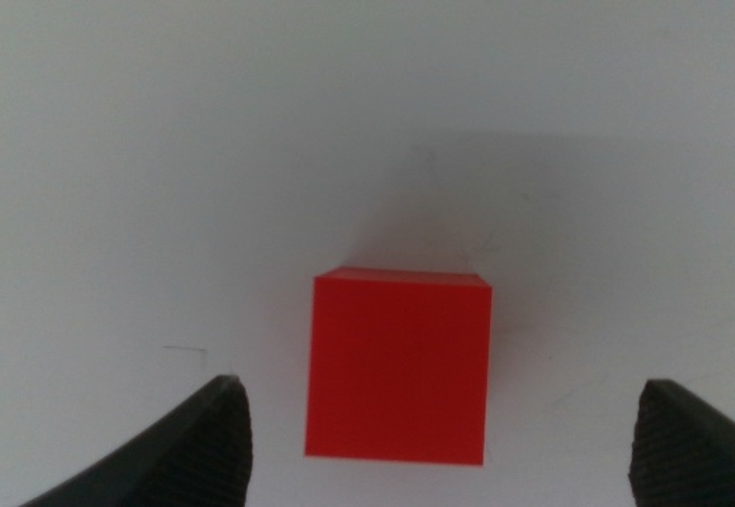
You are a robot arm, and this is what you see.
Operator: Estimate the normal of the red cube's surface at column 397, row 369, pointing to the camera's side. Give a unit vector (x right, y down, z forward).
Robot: x=-0.03, y=0.03, z=-1.00
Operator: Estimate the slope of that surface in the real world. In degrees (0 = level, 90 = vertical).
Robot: 2°.
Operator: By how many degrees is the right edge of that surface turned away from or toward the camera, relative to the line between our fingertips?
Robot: Away by 2°.
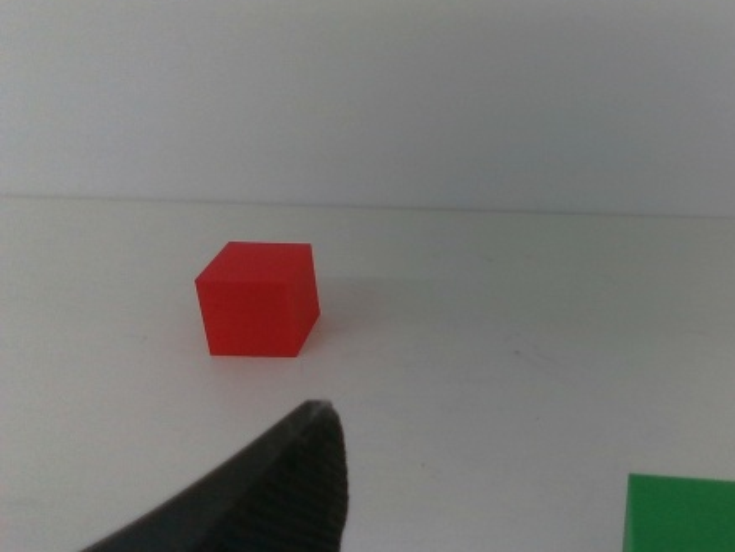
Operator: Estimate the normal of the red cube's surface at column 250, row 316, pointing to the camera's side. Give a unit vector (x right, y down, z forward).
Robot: x=-0.14, y=0.44, z=-0.89
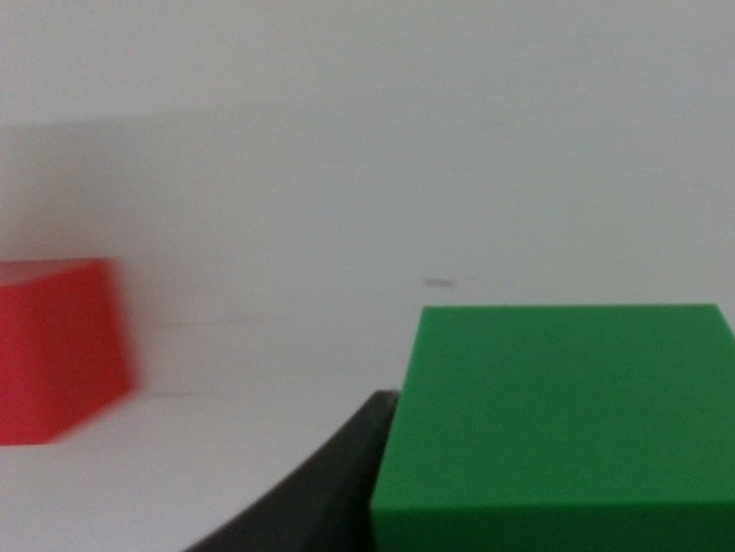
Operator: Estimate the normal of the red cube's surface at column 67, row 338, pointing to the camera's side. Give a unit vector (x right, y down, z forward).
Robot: x=0.95, y=-0.13, z=-0.27
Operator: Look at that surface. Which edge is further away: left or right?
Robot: Right.
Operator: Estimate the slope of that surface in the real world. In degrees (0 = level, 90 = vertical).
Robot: 89°.
